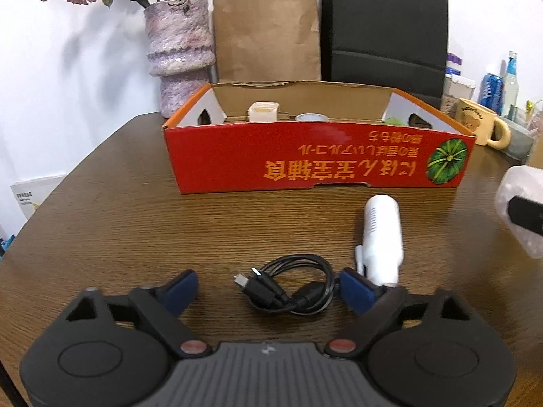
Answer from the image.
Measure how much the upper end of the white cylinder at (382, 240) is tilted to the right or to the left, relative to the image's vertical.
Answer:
0°.
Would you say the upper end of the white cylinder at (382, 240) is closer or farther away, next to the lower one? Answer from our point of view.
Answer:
Farther away.
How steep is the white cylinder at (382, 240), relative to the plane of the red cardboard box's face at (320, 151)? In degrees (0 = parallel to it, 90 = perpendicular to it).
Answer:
70°.
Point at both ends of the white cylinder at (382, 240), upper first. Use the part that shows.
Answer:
(381, 194) and (381, 286)
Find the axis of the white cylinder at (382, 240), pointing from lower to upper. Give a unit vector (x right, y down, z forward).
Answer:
[0.30, -0.65, 0.70]
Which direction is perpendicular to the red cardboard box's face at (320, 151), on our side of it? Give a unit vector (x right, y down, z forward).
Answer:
[0.05, 0.64, -0.77]
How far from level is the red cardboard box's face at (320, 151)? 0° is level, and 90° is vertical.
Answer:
87°.
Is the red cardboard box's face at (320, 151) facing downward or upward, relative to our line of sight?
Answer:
Down.
